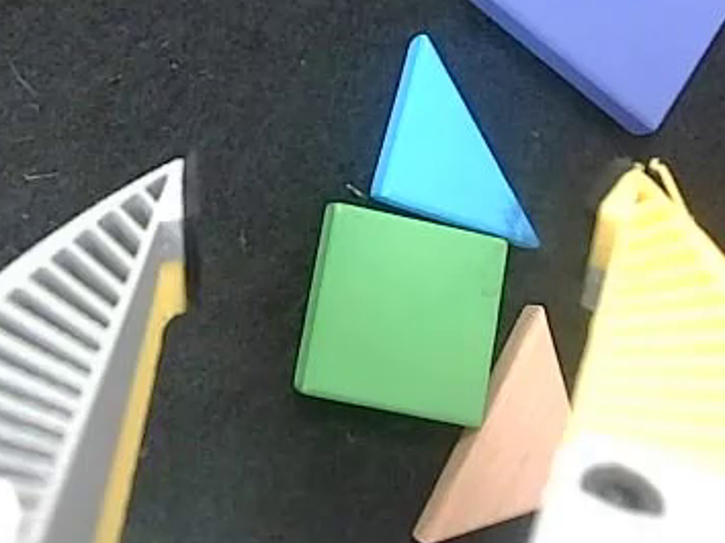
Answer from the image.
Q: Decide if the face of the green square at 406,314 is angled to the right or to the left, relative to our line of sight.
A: right
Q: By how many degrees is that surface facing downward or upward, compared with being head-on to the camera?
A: down by 4°
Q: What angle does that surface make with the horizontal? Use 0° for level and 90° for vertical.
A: 1°
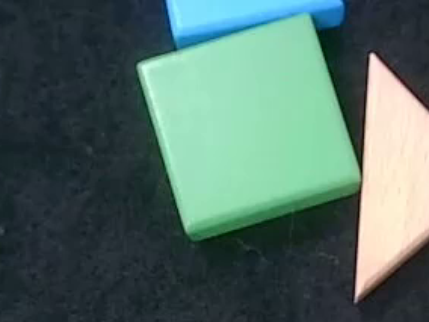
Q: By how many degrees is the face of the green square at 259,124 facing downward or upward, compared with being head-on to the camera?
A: up by 23°
